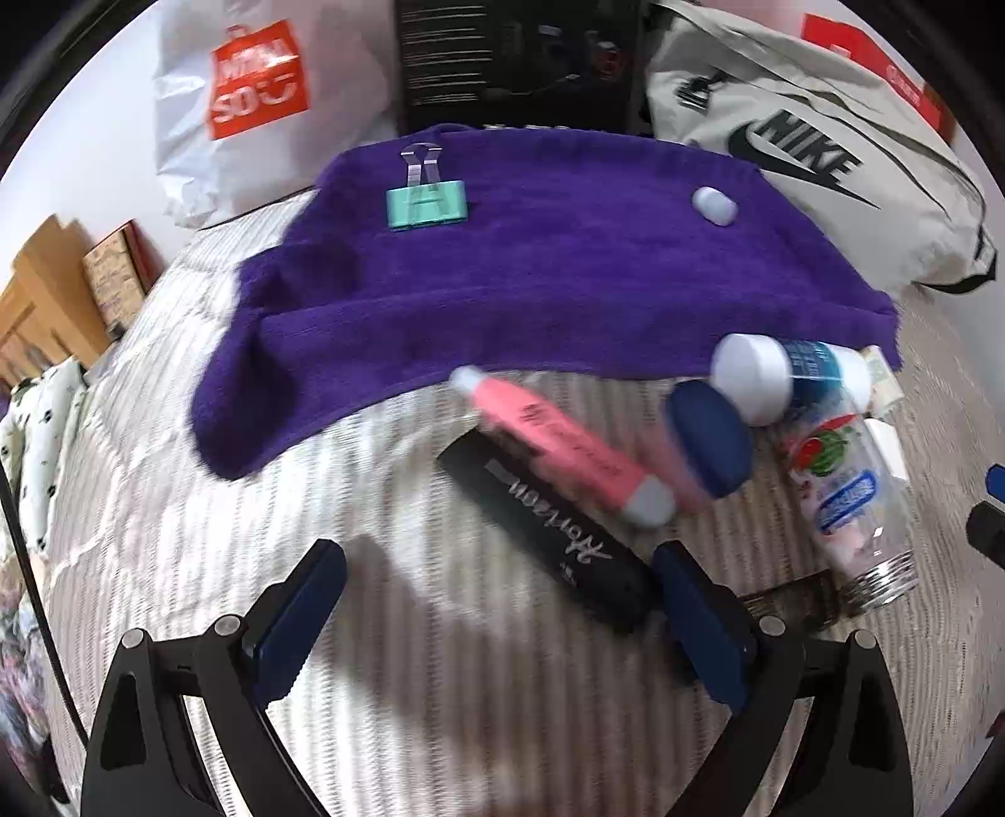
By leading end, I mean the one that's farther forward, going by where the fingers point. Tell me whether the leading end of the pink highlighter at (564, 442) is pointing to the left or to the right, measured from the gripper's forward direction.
Left
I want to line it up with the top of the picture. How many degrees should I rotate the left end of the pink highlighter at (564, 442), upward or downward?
Turn it down by 35°
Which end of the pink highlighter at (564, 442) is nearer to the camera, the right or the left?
Right
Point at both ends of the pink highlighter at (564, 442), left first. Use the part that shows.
(456, 367) and (670, 519)
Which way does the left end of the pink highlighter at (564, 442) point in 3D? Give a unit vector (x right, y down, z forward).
[-0.76, -0.53, 0.38]
